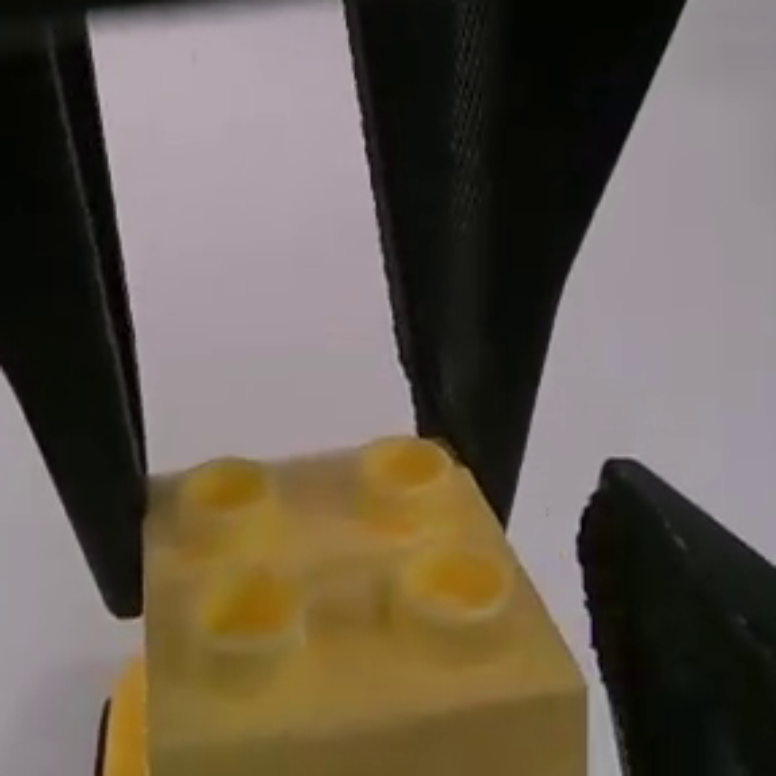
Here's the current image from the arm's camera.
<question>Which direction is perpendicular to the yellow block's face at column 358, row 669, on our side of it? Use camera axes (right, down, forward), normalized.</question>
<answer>(-0.05, -0.78, -0.63)</answer>
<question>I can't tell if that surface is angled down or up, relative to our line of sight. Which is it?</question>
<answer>up</answer>
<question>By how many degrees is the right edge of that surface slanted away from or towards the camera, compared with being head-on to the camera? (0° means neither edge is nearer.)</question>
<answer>4° towards the camera</answer>
